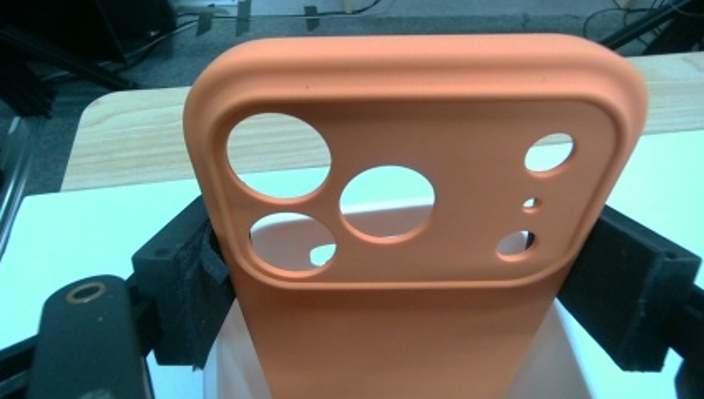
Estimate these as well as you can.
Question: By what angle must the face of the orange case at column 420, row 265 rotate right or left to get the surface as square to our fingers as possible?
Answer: 0°

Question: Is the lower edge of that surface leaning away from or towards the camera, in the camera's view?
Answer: away

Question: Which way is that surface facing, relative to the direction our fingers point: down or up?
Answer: down

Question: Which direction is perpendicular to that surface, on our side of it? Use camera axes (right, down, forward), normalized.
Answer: (0.00, 0.55, -0.83)

